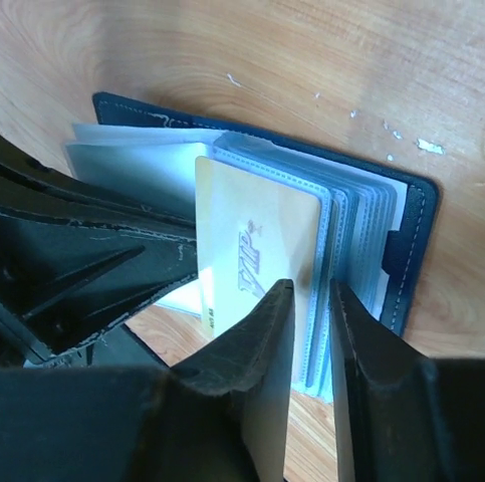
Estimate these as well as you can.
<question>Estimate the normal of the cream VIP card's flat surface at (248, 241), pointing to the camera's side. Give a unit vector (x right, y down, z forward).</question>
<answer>(-0.63, 0.37, -0.68)</answer>
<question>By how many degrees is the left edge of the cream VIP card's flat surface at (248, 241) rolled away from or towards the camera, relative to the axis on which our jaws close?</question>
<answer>31 degrees away from the camera</answer>
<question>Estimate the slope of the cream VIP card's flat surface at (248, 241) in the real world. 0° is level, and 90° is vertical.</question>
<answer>4 degrees</answer>
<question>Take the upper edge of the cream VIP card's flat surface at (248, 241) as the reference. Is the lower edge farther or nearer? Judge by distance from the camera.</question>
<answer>farther</answer>
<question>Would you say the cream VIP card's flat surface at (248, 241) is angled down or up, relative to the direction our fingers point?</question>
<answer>up</answer>
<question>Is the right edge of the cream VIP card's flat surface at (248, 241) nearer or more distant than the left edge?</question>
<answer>nearer</answer>
